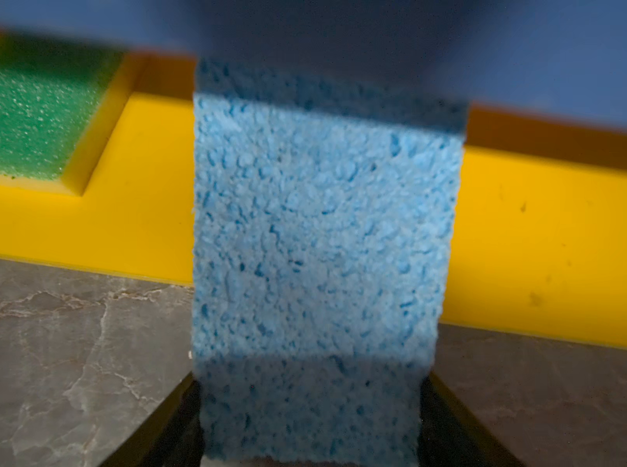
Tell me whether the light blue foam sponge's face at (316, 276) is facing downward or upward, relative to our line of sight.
Downward.

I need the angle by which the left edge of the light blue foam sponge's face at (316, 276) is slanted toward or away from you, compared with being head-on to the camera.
2° toward me.

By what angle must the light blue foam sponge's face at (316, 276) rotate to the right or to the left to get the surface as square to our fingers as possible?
Turn it 1° to the right.

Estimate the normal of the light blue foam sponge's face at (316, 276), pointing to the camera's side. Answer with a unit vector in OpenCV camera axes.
(0.03, 0.12, -0.99)

